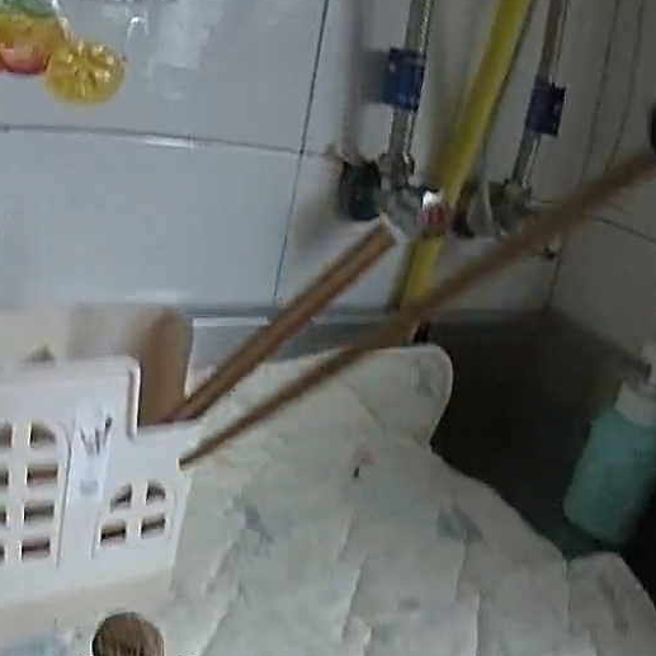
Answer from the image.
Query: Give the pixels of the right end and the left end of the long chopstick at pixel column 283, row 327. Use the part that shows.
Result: column 394, row 229 and column 171, row 426
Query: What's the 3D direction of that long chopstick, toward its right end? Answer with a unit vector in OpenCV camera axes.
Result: x=0.75, y=-0.65, z=-0.14
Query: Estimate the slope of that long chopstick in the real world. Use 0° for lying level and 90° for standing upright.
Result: 54°
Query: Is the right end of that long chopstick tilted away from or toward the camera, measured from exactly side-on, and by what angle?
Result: 11° toward the camera
